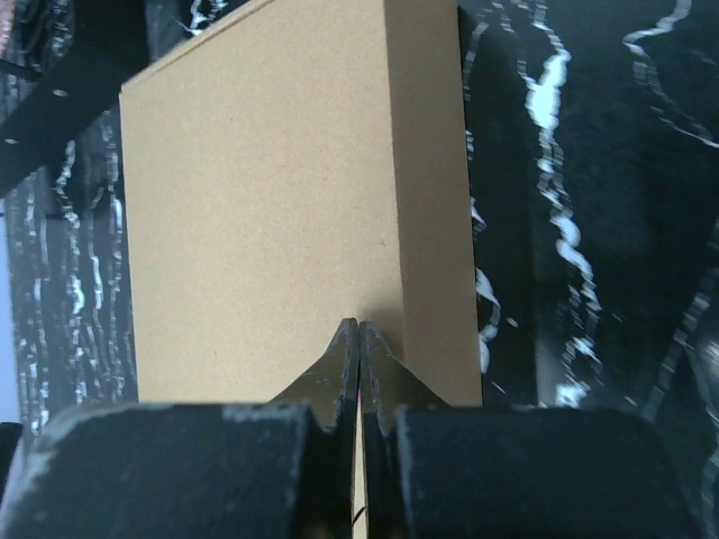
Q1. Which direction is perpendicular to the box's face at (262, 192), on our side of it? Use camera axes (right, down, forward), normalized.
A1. x=-0.60, y=0.03, z=-0.80

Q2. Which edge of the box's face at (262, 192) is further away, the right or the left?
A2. Left.

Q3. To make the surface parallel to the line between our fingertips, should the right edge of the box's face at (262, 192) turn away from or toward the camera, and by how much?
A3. Turn it 36° away from the camera.

